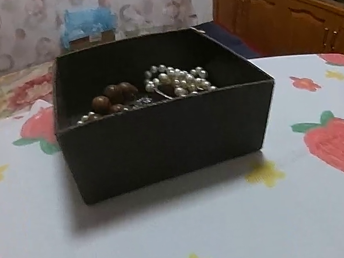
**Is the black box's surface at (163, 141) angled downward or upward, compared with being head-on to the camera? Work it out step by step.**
Normal (right, down, forward): [0.36, 0.54, -0.76]
Result: Down

